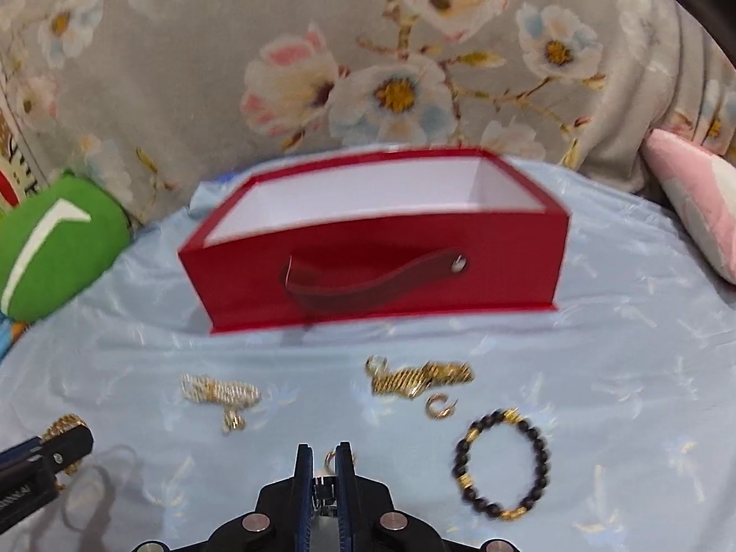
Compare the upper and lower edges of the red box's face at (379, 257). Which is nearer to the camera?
upper

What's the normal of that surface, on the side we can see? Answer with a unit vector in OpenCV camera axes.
[-0.01, 0.53, -0.85]

